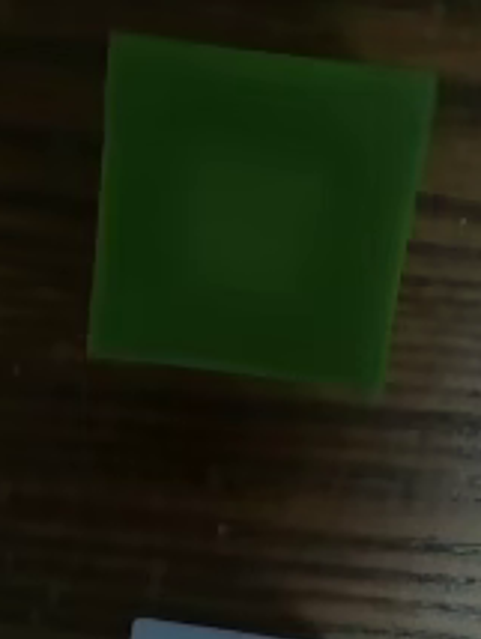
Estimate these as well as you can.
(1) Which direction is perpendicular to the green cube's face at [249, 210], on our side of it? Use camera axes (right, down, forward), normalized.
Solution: x=0.03, y=0.11, z=-0.99
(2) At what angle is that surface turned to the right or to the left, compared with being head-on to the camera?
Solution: 2 degrees to the right.
